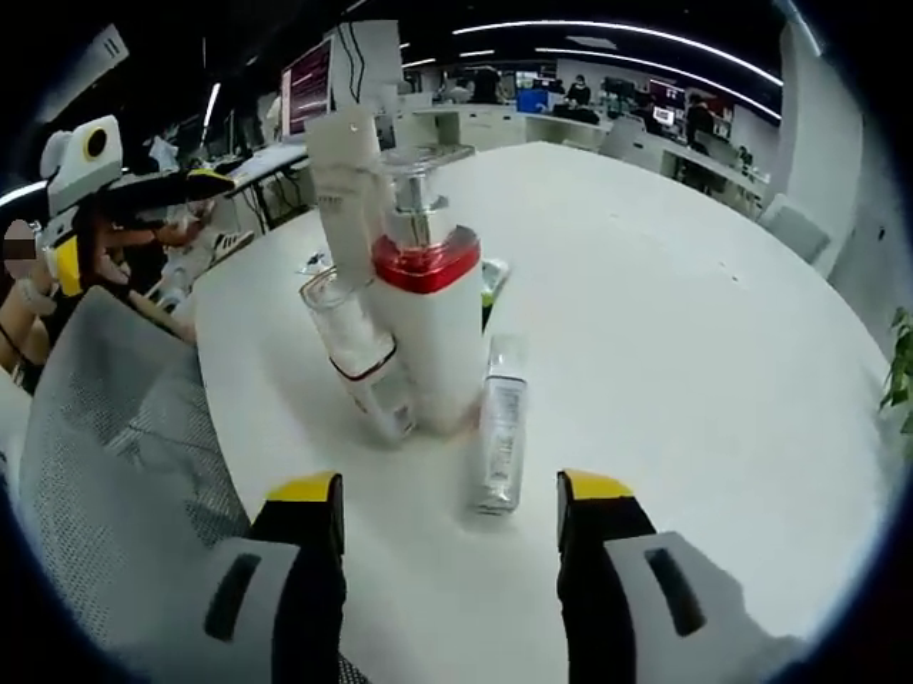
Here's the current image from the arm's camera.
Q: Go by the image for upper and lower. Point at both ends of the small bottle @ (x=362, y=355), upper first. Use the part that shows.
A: (x=320, y=273) and (x=409, y=435)
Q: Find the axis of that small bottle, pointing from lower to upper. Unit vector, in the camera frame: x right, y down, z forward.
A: (-0.16, -0.70, -0.69)
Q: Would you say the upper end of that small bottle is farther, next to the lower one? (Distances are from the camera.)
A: no
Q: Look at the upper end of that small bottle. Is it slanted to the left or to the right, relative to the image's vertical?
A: left
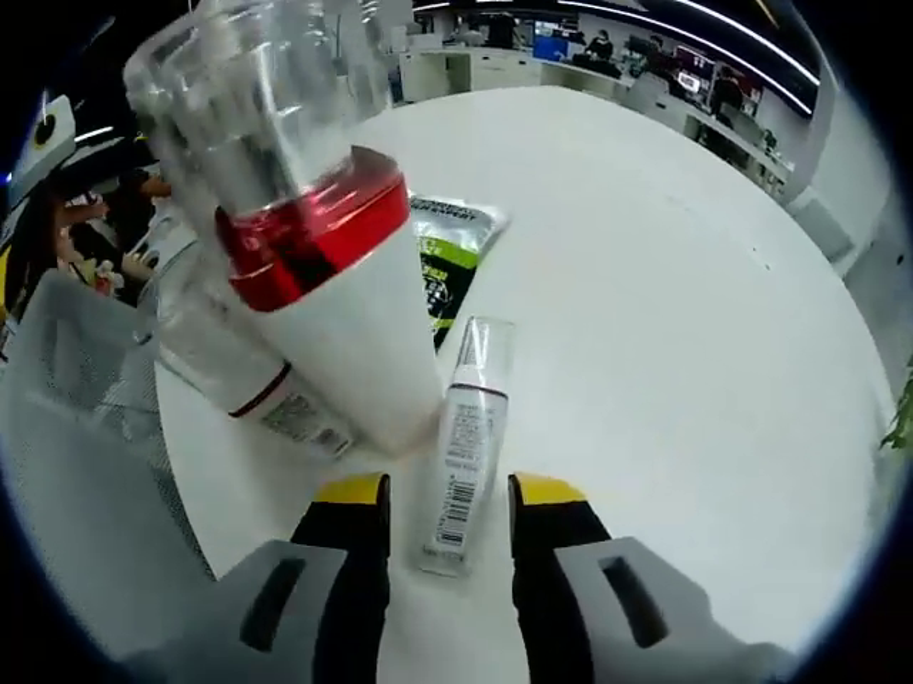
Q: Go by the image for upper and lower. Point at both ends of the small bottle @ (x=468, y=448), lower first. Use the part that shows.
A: (x=440, y=574) and (x=492, y=318)
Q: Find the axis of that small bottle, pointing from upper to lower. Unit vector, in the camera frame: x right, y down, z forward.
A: (-0.20, 0.82, -0.54)
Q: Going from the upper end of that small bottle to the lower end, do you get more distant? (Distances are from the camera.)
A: no
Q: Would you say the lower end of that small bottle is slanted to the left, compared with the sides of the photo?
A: yes
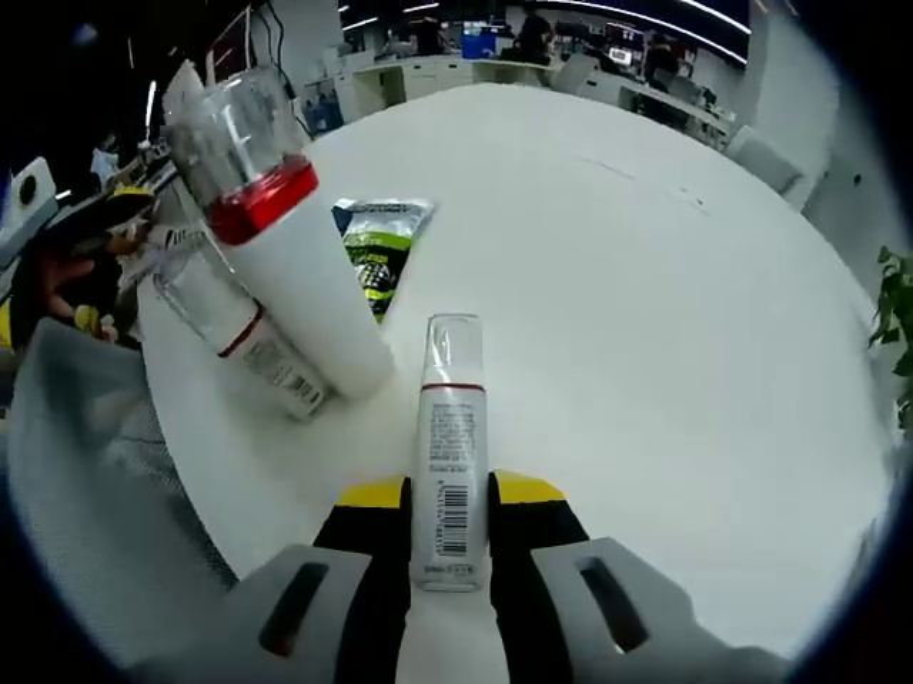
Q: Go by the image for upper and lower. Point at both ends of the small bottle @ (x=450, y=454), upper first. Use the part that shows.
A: (x=453, y=314) and (x=447, y=590)
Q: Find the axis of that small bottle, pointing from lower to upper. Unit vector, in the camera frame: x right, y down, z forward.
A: (0.01, -0.84, 0.55)
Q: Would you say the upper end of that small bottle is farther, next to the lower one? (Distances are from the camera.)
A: yes
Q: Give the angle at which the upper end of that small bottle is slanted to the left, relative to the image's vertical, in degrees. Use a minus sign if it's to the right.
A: -1
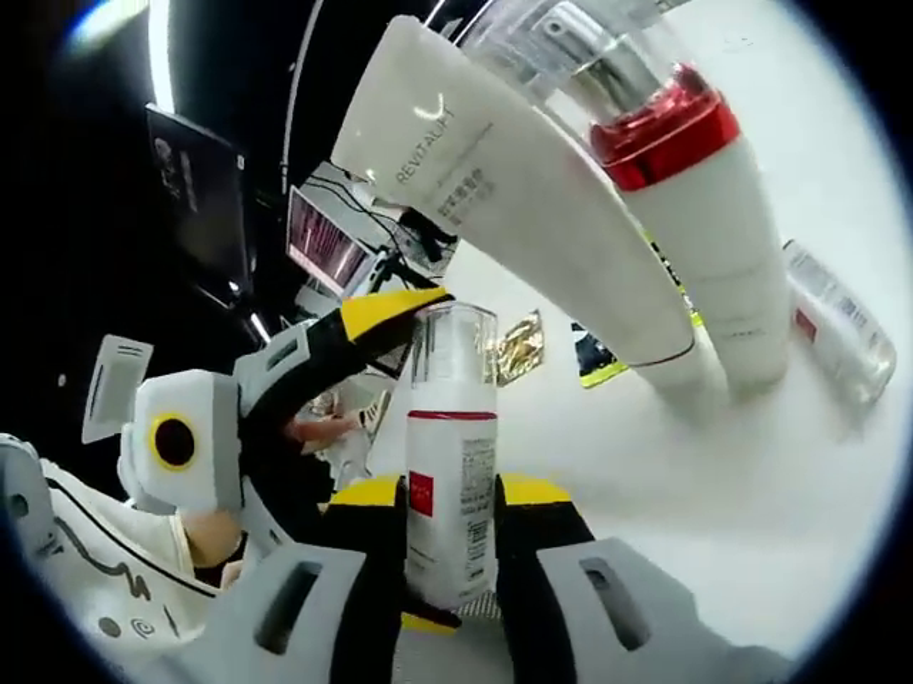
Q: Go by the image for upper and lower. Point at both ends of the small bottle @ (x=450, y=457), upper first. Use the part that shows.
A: (x=453, y=302) and (x=448, y=609)
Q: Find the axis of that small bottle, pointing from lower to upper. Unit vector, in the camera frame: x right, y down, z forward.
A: (0.01, -0.96, 0.26)
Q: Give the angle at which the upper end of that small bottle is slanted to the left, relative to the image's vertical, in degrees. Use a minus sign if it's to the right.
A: -1
